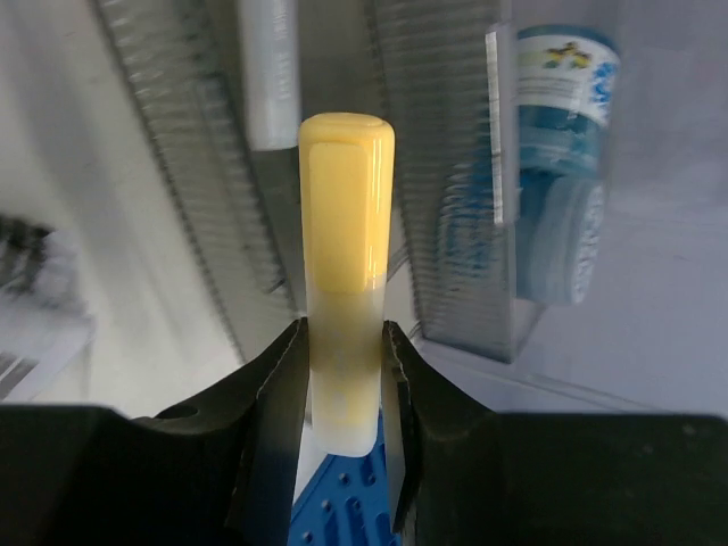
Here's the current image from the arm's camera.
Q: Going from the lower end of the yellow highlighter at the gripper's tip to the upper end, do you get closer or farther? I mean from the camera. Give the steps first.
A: Ends: upper (x=344, y=113); lower (x=349, y=455)
Axis, lower to upper (right, down, forward): [0.01, -0.88, -0.47]
Result: Closer.
